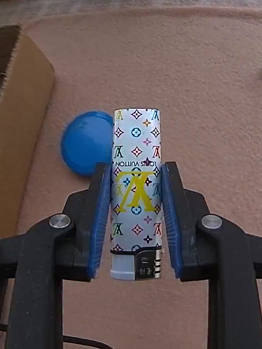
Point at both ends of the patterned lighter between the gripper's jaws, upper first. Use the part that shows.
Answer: [133, 108] and [138, 279]
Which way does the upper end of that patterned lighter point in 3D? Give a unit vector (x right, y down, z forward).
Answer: x=-0.02, y=-0.99, z=0.13
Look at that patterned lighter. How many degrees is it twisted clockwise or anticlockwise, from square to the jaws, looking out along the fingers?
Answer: 2 degrees anticlockwise
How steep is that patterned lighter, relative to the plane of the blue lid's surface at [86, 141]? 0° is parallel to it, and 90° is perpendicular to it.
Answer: 6 degrees
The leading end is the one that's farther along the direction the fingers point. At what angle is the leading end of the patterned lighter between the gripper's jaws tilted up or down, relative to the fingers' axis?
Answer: 52 degrees up
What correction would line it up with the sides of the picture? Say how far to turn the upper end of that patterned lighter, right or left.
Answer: turn it 2 degrees right
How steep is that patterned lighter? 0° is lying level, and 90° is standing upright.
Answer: 6 degrees
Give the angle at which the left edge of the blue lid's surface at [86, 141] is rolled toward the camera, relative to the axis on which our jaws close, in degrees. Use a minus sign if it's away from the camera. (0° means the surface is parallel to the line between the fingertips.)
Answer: -13
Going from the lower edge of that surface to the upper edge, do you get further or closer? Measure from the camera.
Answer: further
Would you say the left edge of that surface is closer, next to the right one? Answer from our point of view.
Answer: no
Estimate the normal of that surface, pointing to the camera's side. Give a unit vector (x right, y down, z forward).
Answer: x=-0.24, y=-0.21, z=-0.95
